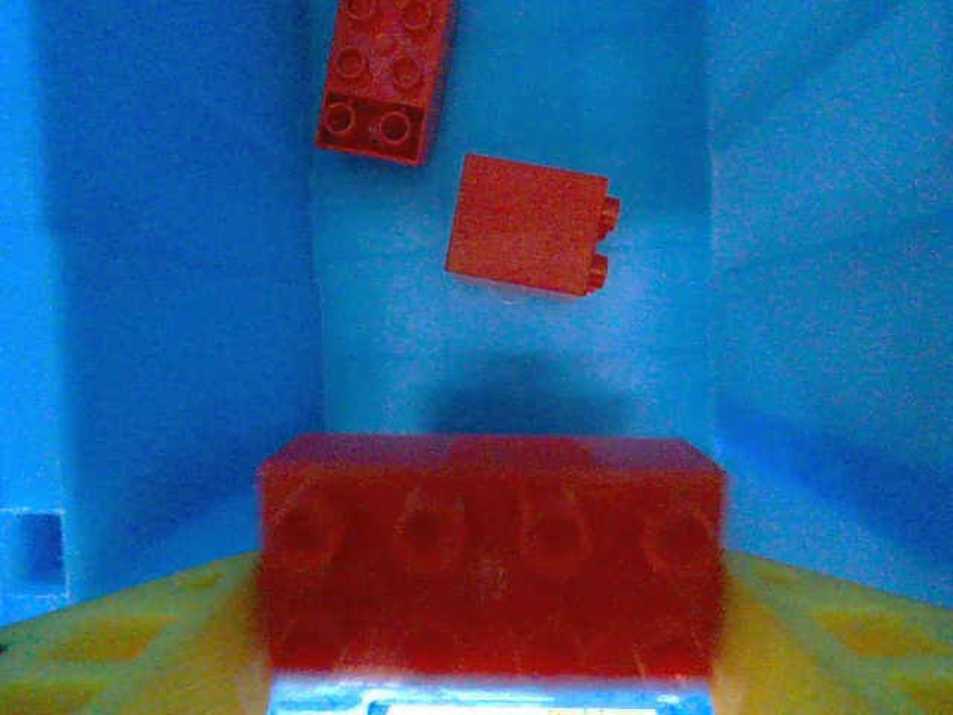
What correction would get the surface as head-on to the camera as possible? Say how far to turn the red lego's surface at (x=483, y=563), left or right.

turn it right by 1 deg

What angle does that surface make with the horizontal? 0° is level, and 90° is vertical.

4 deg

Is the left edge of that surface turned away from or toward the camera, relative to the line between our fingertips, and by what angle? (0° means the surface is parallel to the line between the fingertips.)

away from the camera by 1 deg

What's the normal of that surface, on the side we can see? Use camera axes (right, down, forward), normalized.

[-0.03, 0.03, -1.00]

